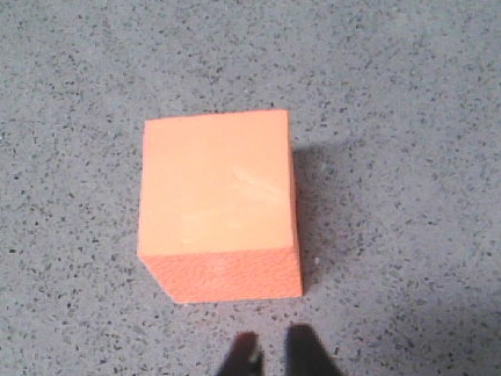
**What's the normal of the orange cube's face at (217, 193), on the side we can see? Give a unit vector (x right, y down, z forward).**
x=-0.12, y=-0.49, z=-0.86

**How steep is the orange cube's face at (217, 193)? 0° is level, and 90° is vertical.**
1 degree

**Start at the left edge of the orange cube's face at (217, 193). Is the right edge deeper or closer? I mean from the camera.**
closer

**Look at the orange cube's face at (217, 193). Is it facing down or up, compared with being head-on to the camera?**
up

